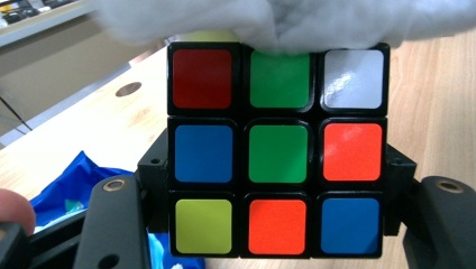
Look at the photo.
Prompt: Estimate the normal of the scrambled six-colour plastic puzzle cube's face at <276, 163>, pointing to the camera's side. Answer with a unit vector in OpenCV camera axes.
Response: (-0.03, 0.09, -1.00)

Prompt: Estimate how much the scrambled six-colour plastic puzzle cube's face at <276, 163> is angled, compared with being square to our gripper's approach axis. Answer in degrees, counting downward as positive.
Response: -13

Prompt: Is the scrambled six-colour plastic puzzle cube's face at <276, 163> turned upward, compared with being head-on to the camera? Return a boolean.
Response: False

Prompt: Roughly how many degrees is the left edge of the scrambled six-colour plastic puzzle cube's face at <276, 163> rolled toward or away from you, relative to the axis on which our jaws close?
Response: 2° away from me.

